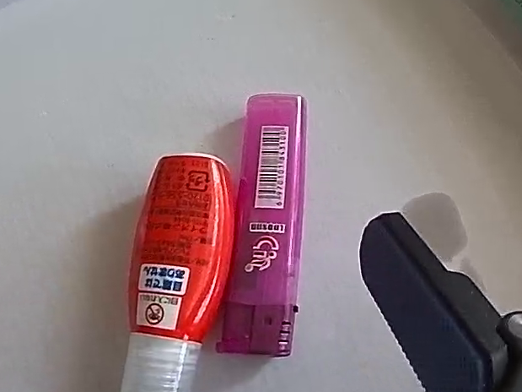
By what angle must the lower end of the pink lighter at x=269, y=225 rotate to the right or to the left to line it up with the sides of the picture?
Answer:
Turn it 4° to the right.
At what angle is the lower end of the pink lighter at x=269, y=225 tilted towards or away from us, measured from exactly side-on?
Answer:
18° towards us.
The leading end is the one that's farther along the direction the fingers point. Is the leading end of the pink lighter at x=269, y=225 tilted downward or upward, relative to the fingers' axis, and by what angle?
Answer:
42° upward.
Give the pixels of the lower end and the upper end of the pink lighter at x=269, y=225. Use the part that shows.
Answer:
x=257, y=355 and x=275, y=94
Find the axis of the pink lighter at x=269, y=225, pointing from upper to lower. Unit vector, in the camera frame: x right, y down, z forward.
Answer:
[-0.05, 0.94, -0.34]
